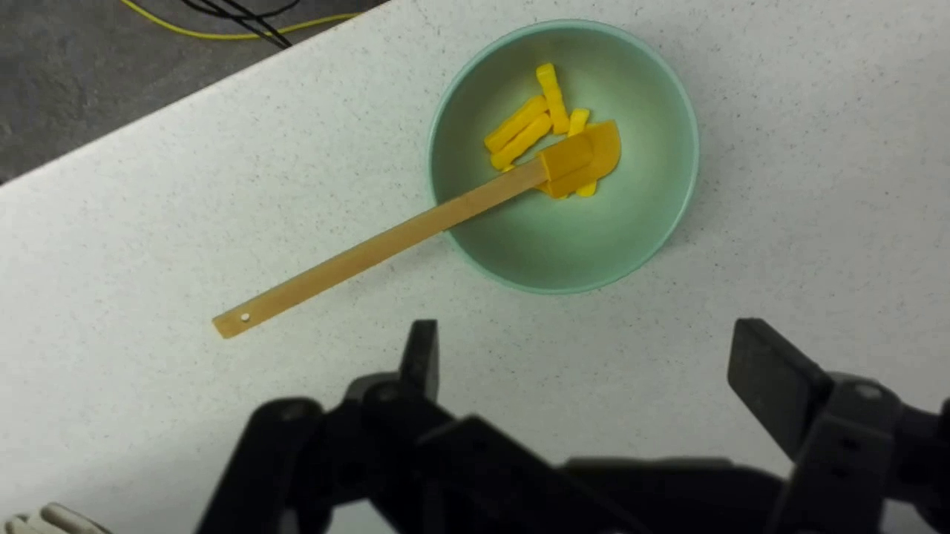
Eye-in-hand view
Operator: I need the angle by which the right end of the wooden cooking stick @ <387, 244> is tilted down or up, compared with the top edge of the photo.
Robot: Up by 27°.
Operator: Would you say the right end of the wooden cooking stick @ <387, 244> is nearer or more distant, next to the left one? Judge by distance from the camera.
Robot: More distant.
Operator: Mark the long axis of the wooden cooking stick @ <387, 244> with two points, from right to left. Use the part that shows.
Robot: <544, 166> and <217, 330>
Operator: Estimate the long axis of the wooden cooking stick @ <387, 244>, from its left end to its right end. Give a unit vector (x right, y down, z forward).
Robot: x=0.82, y=-0.46, z=0.34
